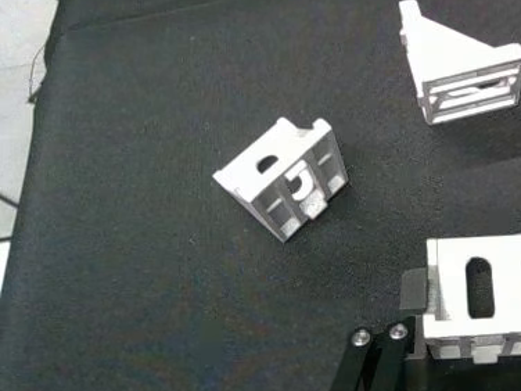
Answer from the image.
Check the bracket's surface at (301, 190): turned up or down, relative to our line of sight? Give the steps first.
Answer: Normal (right, down, forward): x=0.58, y=0.64, z=-0.51
Result: down
